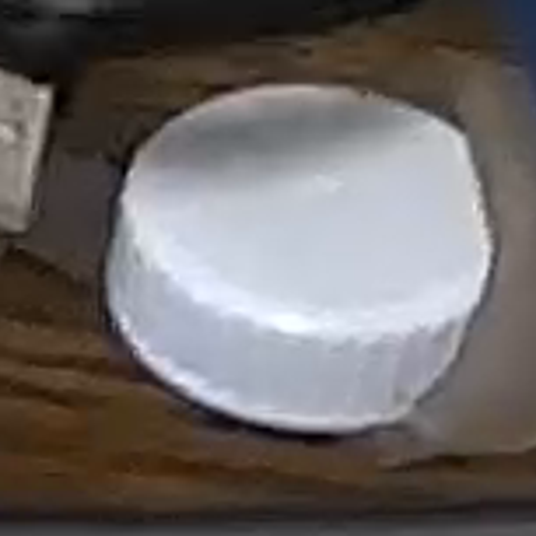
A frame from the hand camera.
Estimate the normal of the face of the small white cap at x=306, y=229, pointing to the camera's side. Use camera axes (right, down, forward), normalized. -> (0.00, -0.58, -0.82)
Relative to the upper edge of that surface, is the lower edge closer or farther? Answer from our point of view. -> closer
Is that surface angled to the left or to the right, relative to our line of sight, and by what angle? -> 1 degree right
